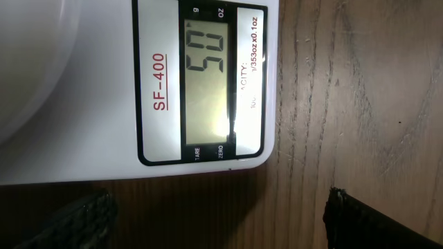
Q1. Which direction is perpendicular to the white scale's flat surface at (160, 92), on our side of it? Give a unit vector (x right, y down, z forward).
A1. x=0.27, y=0.12, z=-0.96

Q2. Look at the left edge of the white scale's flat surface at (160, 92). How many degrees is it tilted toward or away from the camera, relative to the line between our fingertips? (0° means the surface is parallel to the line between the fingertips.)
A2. 16° toward

